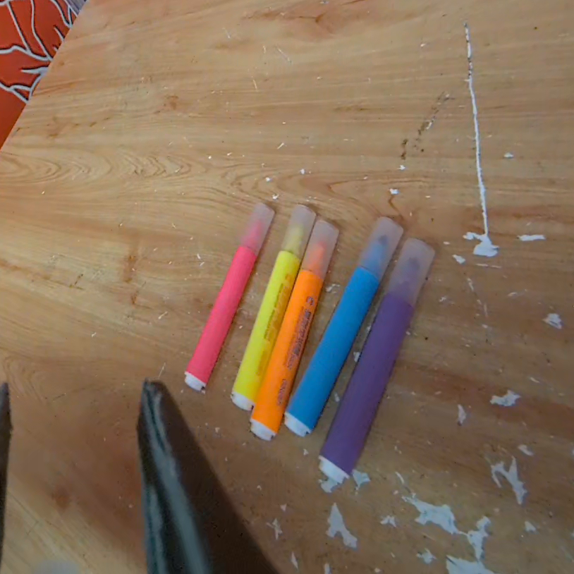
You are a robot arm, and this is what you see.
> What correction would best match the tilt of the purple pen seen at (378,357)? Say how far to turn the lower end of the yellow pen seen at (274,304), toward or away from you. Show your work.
Ends: lower (240,407); upper (305,206)
Axis, upper to lower (right, down, forward): (-0.33, 0.89, -0.32)
Other ends: lower (331,479); upper (422,241)
Other axis, upper to lower: (-0.44, 0.86, -0.27)
Result: Turn it 3 deg away from me
